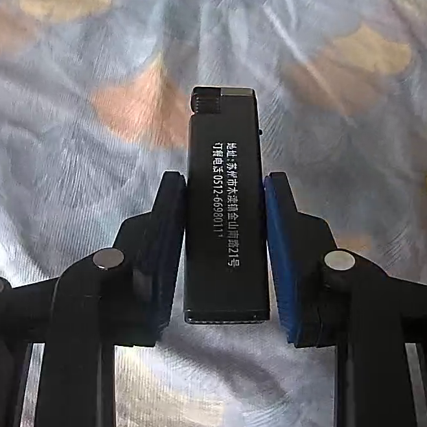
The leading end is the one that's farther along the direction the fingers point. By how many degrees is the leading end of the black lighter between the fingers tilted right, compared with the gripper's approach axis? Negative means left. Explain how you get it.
Ends: upper (227, 87); lower (222, 323)
Axis, lower to upper (right, down, forward): (0.04, -0.92, 0.39)
Fingers: (0.01, -0.56, 0.83)
Result: 2
